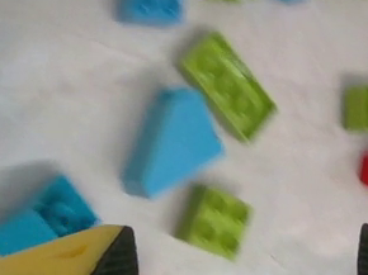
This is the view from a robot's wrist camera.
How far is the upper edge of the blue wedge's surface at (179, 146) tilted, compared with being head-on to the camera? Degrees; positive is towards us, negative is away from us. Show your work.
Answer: Normal (right, down, forward): [0.45, -0.02, -0.89]
Result: 0
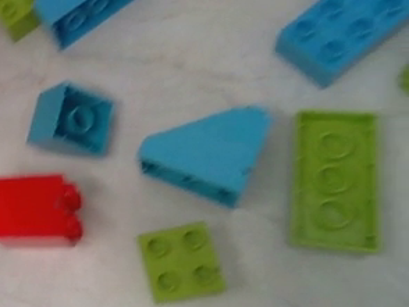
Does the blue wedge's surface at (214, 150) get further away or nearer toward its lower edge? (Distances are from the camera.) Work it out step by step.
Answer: Normal (right, down, forward): [0.02, -0.32, -0.95]
Result: Nearer.
